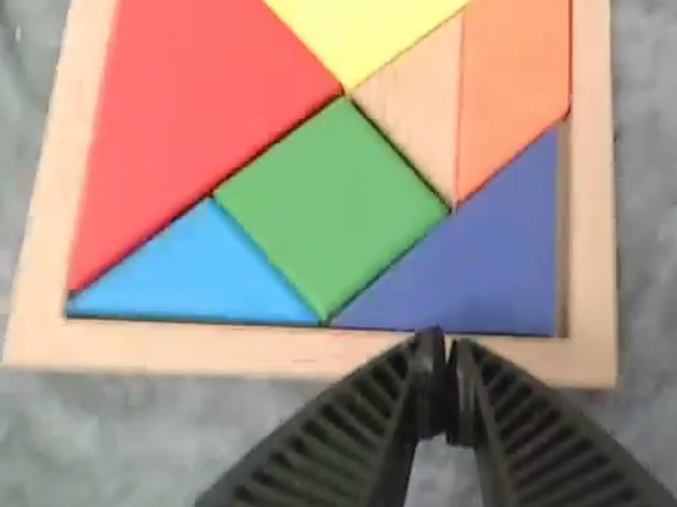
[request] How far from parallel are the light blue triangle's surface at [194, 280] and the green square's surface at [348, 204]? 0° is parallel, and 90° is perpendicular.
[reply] 1°
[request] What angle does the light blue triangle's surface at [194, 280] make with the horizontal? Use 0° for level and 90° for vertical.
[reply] 2°
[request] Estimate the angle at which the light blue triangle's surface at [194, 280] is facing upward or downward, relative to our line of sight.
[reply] Up by 9°
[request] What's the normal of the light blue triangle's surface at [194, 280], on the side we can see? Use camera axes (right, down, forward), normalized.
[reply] (-0.04, -0.18, -0.98)
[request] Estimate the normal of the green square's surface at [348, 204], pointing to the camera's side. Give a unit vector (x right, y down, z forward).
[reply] (-0.03, -0.19, -0.98)
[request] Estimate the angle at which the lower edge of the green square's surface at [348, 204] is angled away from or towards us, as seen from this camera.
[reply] Towards by 15°
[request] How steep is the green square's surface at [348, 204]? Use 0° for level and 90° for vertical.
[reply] 0°
